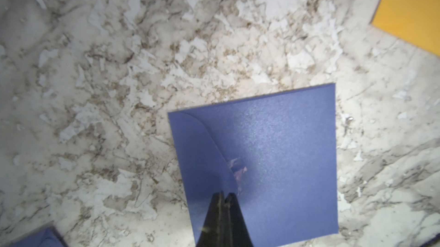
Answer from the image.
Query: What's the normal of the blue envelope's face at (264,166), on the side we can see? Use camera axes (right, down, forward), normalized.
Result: (0.08, 0.22, -0.97)
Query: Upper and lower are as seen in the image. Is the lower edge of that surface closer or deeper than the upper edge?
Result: deeper
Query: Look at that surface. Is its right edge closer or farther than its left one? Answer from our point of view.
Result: farther
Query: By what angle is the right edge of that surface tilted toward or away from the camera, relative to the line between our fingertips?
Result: away by 5 degrees
